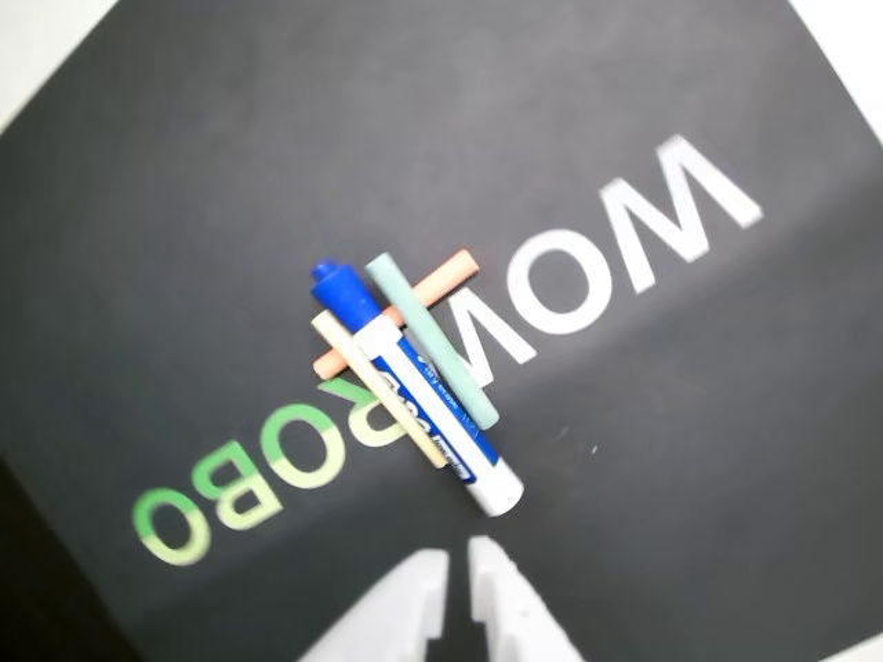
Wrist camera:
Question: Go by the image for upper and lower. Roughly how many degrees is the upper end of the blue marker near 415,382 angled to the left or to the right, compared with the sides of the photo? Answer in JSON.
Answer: {"direction": "left", "degrees": 38}

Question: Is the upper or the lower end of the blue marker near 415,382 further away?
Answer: lower

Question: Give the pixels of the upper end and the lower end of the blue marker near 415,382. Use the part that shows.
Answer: 320,262 and 511,507

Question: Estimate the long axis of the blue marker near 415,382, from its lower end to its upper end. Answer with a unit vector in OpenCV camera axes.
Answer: (-0.59, -0.79, -0.15)

